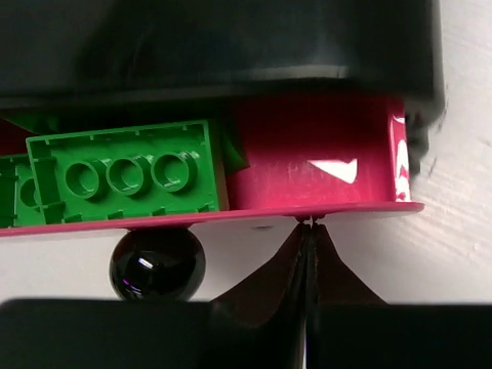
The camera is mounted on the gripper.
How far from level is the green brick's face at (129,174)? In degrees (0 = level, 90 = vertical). 13°.
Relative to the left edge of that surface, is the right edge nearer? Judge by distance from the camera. Yes.
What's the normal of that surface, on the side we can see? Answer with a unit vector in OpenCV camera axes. (-0.23, 0.05, -0.97)
